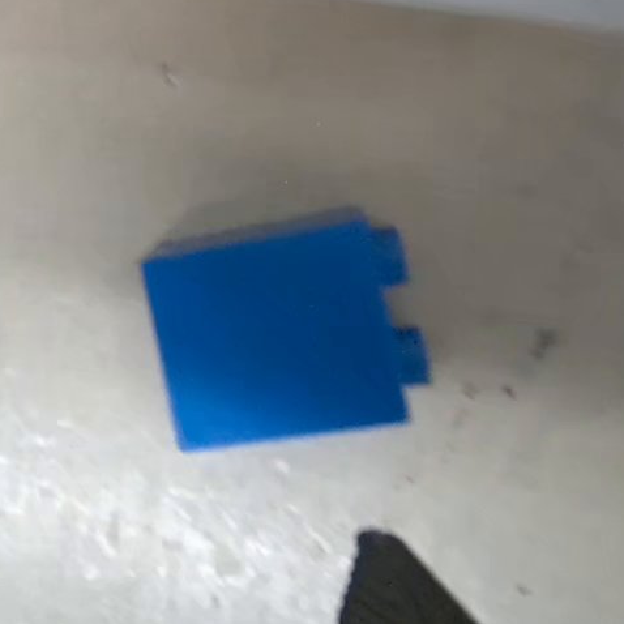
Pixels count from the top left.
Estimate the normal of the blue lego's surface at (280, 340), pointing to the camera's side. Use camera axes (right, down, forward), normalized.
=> x=0.02, y=0.21, z=-0.98
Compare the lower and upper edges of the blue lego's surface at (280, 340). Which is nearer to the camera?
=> upper
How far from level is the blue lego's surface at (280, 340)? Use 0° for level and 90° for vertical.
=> 1°
